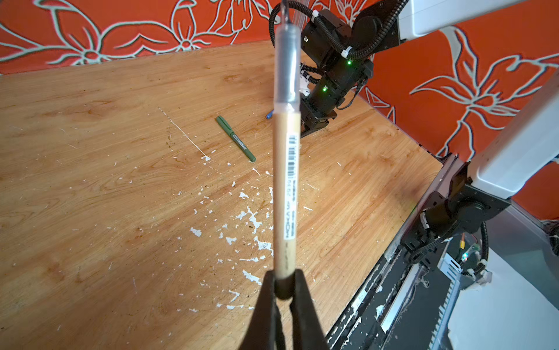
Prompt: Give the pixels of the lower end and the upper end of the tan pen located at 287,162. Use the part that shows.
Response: 283,298 and 292,19

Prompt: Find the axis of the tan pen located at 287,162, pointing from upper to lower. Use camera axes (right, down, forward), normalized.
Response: (-0.03, 0.98, 0.19)

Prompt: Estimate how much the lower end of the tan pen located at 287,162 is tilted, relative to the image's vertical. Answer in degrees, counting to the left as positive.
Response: 2

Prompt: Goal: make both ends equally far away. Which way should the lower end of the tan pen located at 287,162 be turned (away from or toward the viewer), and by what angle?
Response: turn it 11° toward the viewer

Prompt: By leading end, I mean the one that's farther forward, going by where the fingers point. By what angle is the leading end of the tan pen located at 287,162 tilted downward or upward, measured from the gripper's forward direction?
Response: 73° upward

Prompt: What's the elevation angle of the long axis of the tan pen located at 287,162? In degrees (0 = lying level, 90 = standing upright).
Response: 45°

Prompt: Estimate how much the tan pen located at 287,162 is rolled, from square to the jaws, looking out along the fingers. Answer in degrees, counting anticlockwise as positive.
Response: -2

